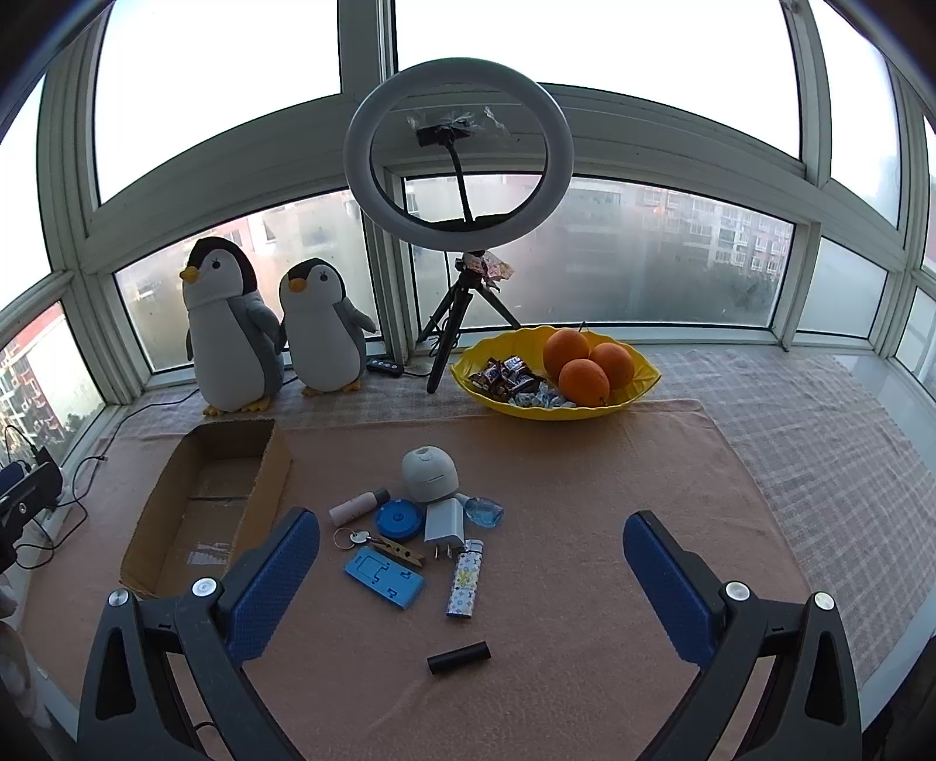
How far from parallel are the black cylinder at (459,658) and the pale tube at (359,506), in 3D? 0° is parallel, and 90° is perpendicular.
17 degrees
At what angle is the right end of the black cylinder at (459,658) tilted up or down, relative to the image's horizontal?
up by 17 degrees
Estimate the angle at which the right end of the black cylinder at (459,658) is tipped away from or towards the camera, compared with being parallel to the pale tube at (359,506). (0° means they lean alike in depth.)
towards the camera by 8 degrees
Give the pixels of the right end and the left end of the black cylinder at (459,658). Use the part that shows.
(489,648) and (428,667)
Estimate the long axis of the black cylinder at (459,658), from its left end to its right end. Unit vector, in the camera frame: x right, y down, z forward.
(0.94, -0.24, 0.24)
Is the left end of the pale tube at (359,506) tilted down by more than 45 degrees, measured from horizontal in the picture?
no
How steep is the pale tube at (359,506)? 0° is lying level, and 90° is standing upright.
4 degrees
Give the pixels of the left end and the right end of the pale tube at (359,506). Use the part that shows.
(331,519) and (388,492)
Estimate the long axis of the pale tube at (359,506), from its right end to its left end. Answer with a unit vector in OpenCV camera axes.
(-0.81, 0.31, -0.50)
